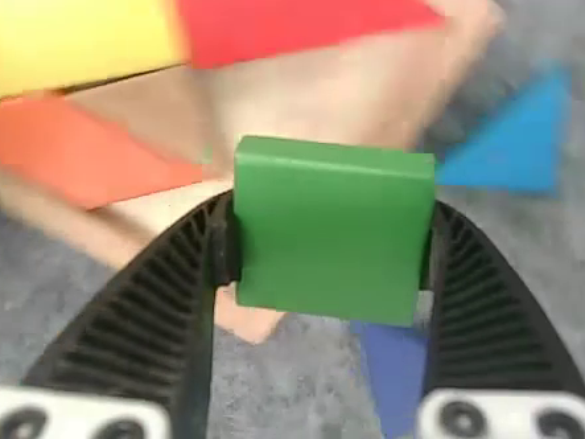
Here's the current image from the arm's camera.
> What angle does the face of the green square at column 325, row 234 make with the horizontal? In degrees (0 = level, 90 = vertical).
12°
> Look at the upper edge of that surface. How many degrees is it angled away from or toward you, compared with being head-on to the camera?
Toward me by 32°
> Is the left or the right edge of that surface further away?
The left edge
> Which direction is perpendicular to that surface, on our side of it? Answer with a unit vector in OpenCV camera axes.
x=-0.18, y=0.50, z=-0.85
